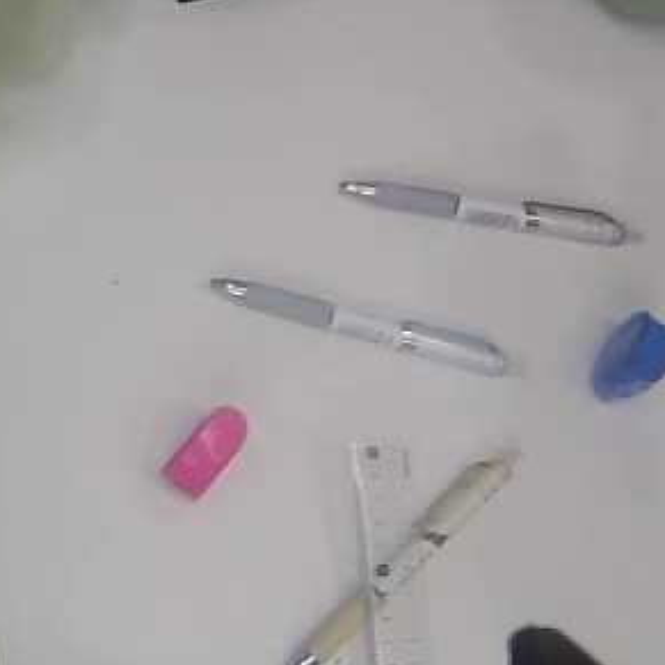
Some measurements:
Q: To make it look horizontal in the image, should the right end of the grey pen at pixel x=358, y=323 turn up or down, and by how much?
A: Turn it up by 15°.
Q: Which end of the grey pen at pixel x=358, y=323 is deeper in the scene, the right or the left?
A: Right.
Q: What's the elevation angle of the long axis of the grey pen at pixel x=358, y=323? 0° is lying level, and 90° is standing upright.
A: 0°.
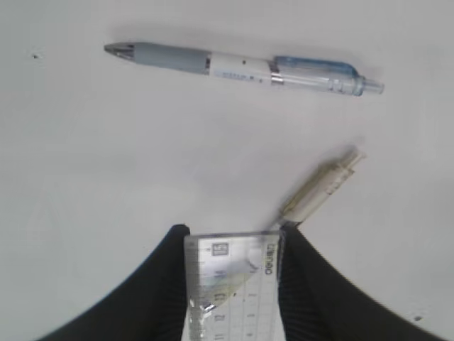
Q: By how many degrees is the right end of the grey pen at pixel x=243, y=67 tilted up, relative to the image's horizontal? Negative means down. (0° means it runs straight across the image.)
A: -7
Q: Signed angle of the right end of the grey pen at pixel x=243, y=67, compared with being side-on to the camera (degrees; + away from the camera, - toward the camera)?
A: 3
